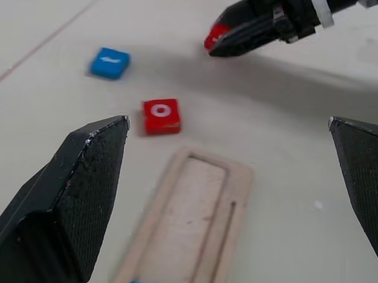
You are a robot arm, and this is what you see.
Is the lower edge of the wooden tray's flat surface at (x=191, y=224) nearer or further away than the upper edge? Nearer
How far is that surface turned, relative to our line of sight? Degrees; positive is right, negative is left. 4
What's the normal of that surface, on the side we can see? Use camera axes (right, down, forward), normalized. [0.06, -0.62, -0.78]
